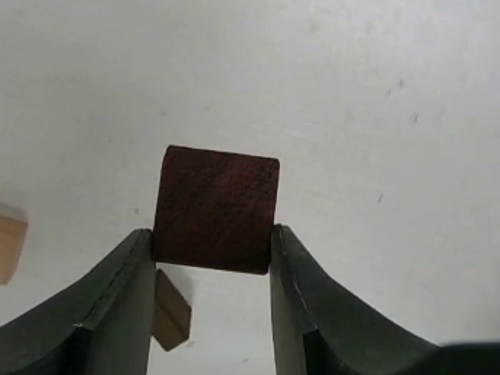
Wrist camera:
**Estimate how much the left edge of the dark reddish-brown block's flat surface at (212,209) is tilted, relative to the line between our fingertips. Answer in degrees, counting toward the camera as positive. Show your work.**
Normal (right, down, forward): x=0.07, y=-0.09, z=-0.99
Line between the fingertips: x=1.00, y=-0.01, z=0.02
Result: 3

